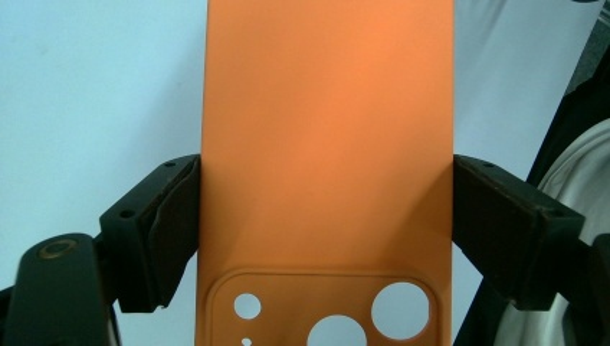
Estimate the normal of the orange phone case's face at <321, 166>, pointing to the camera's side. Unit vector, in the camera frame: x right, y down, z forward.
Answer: x=0.01, y=-0.03, z=-1.00
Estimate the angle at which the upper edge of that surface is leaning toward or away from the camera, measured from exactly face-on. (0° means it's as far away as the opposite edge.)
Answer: 3° away
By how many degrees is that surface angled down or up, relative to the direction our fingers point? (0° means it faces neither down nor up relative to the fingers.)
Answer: 20° up
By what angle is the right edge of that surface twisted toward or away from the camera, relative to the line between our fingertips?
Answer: 1° away
